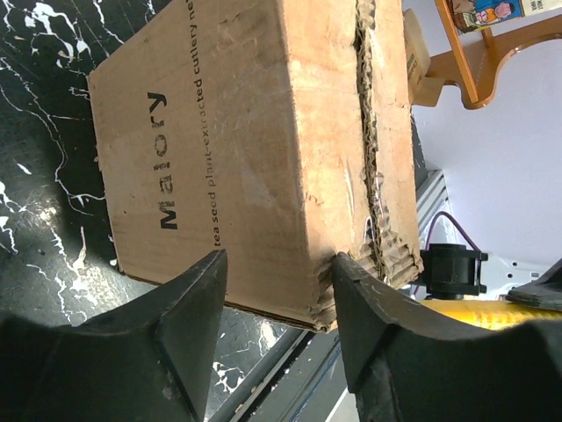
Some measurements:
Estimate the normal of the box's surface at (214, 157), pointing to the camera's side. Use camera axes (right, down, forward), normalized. [-0.70, 0.16, -0.70]
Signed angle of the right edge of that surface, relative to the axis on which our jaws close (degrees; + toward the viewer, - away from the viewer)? 44
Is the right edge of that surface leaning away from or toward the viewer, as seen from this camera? toward
